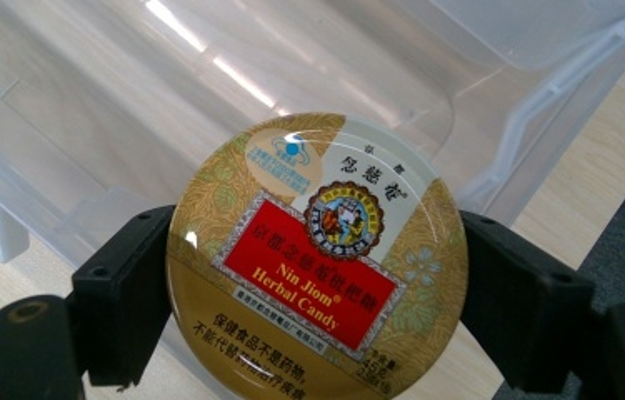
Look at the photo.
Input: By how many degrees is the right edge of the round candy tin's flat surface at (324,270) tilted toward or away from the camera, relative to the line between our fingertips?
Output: toward the camera by 2°
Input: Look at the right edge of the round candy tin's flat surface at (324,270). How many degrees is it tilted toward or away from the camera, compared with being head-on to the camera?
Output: away from the camera by 6°
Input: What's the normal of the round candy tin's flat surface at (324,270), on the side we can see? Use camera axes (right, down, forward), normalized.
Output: (0.07, -0.03, -1.00)
